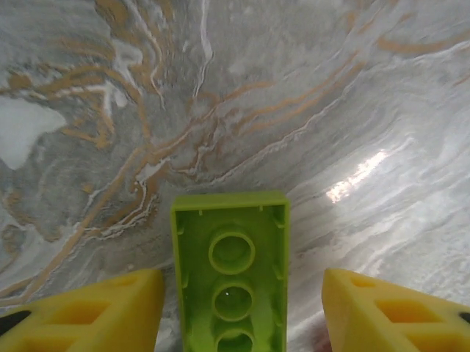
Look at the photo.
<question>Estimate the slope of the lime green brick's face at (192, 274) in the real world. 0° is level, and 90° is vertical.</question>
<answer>2 degrees</answer>
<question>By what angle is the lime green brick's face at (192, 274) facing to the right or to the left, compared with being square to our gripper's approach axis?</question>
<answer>Right by 6 degrees</answer>
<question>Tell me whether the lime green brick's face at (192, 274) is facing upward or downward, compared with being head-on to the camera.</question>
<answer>Down</answer>
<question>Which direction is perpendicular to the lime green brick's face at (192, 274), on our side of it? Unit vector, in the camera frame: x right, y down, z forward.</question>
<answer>[0.08, 0.25, -0.96]</answer>
